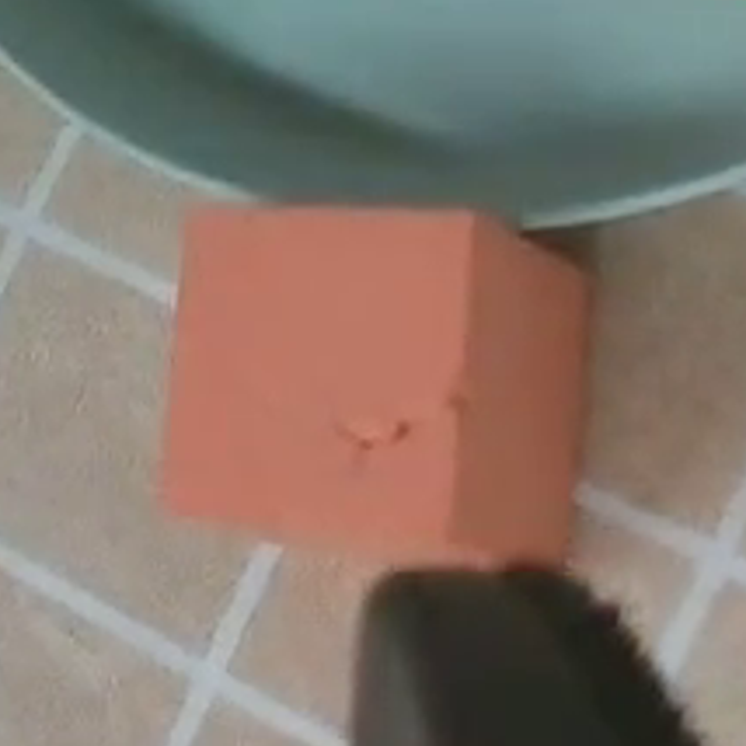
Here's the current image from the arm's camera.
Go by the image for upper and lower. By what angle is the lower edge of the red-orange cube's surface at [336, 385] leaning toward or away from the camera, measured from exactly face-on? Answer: 10 degrees toward.
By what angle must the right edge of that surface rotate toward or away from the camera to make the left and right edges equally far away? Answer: Turn it 26 degrees away from the camera.
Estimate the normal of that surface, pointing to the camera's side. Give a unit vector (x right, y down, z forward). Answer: x=-0.42, y=-0.17, z=-0.89
